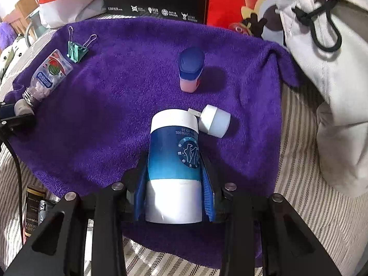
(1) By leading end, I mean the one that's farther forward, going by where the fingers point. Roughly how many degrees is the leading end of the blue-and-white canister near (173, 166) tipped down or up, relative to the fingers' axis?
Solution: 45° up
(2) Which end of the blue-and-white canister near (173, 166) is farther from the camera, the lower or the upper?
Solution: upper
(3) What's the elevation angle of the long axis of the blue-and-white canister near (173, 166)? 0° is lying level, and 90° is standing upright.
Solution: 4°
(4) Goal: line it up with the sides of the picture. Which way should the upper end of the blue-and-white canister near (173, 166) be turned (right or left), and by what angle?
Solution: turn it 2° left
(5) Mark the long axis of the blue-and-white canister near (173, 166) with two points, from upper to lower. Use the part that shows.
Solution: (174, 109) and (171, 223)
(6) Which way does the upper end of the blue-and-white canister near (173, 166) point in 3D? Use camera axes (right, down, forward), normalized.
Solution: [0.00, -0.92, 0.38]
